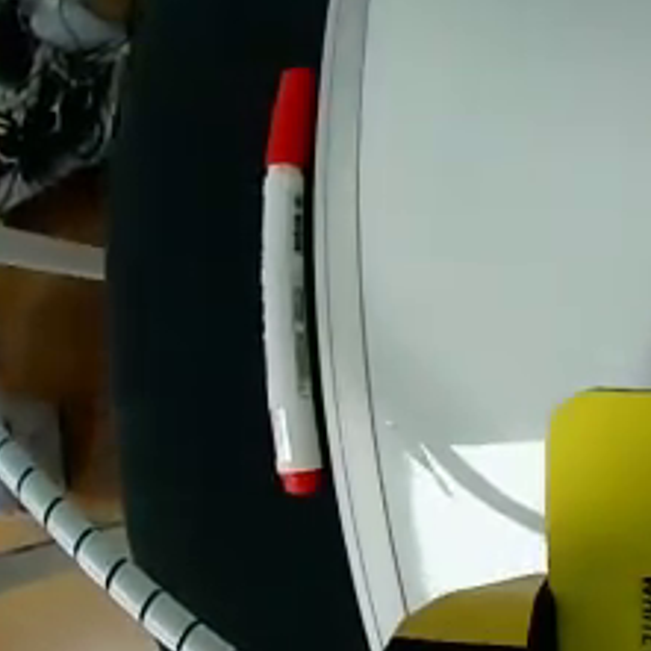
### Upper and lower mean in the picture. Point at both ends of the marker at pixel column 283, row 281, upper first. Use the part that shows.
column 295, row 68 and column 302, row 494

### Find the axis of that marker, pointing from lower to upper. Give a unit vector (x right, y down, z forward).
x=-0.06, y=-0.99, z=0.12

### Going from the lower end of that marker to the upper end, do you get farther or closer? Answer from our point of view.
farther

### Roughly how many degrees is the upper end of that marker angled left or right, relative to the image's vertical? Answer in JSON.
{"direction": "left", "degrees": 1}

